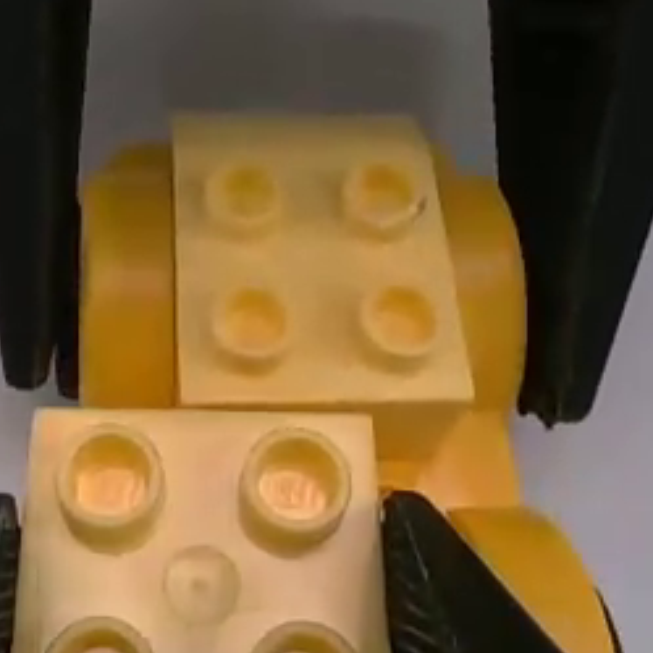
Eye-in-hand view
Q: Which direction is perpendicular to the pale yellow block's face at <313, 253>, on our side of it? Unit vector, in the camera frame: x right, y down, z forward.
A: [0.13, -0.37, -0.92]
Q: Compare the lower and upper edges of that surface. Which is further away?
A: Upper
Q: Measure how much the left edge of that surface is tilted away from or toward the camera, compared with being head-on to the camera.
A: 8 degrees toward
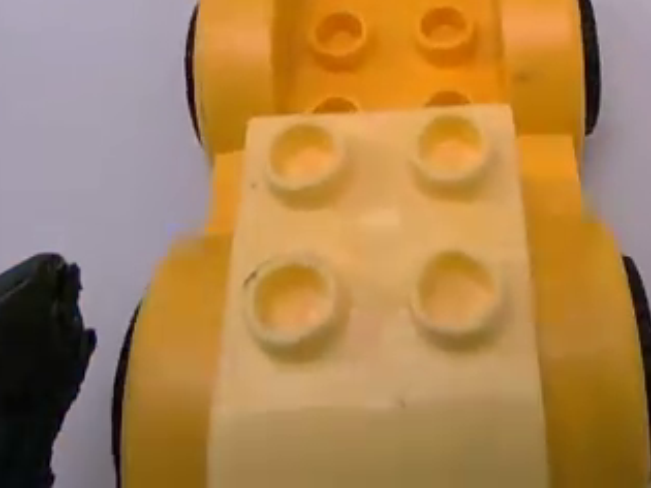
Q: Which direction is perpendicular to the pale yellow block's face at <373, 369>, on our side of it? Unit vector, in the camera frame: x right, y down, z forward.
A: [-0.15, -0.45, -0.88]
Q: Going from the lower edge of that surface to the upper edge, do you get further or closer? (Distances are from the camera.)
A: Further
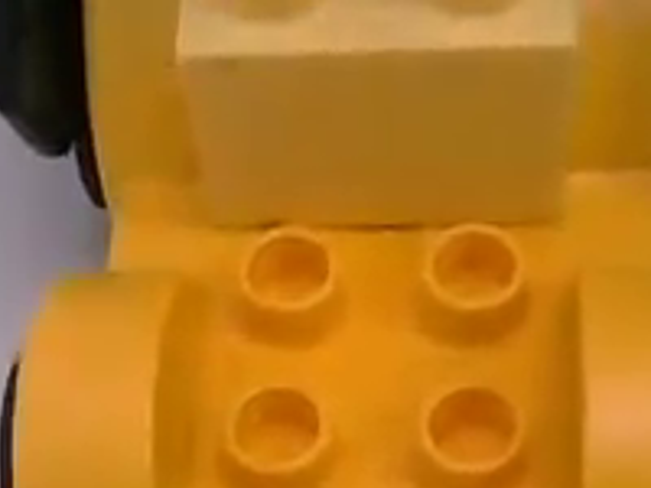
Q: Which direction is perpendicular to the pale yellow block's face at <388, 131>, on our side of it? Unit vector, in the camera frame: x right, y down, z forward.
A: [-0.07, 0.65, -0.76]
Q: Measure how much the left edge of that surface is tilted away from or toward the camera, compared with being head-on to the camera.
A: 3 degrees away
